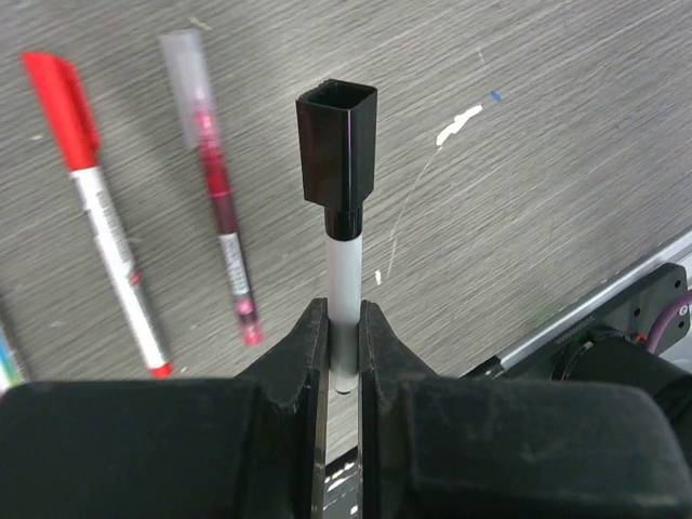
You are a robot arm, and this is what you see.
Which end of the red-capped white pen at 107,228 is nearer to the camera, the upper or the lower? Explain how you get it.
Ends: lower 160,378; upper 44,51
Axis, upper to lower (right, down, forward): (0.14, 0.92, 0.36)
Result: the upper end
